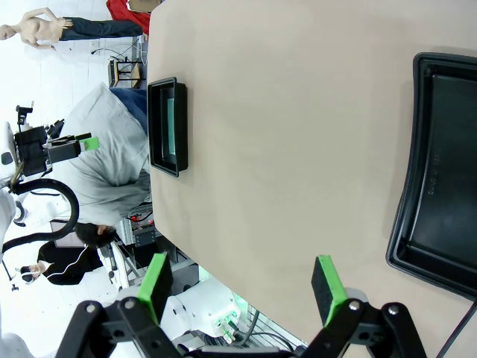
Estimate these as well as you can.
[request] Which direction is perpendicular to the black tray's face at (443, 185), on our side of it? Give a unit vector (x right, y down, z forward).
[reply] [-0.74, 0.16, -0.66]
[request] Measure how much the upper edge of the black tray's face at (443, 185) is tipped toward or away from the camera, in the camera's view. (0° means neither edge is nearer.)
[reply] toward by 10 degrees
